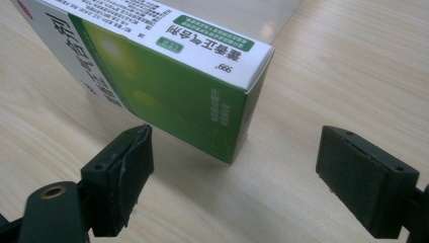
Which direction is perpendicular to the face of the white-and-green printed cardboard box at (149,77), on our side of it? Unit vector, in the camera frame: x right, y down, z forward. (-0.48, 0.77, -0.41)
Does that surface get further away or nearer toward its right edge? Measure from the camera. Nearer.
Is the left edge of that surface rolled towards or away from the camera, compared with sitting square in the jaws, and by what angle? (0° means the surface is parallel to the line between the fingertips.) 29 degrees away.
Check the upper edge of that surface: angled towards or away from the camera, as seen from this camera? Towards.
